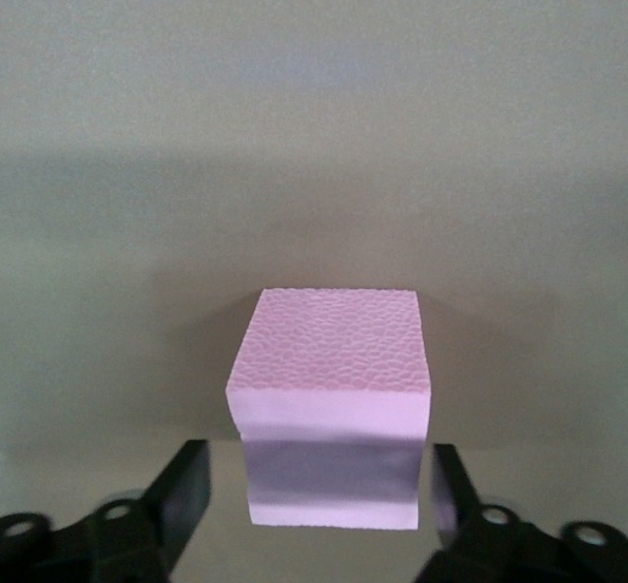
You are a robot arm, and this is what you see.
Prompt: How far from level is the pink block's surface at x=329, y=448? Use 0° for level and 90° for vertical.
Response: 1°.

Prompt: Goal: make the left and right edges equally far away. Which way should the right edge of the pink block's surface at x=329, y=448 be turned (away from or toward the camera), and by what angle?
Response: Turn it 6° away from the camera.

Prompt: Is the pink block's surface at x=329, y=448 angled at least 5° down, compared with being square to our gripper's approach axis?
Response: Yes.

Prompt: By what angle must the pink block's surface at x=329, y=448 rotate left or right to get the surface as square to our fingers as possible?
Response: Turn it 3° right.

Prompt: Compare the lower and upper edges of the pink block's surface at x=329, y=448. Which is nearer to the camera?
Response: Upper.

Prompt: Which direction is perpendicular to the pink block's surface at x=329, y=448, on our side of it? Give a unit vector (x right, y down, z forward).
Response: x=-0.10, y=0.45, z=-0.89

